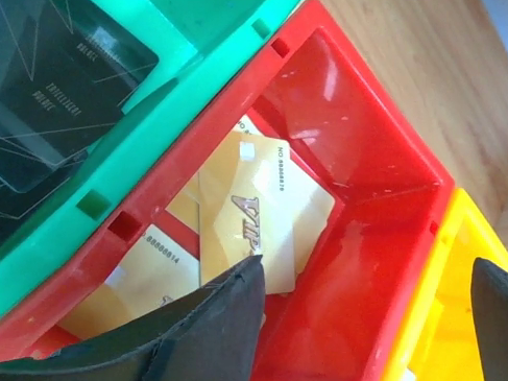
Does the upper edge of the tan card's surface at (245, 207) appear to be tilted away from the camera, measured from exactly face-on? Yes
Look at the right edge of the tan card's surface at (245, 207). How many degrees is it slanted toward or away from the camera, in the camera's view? 29° away from the camera
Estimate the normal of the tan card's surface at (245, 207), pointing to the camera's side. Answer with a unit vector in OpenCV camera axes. [0.49, -0.16, -0.86]
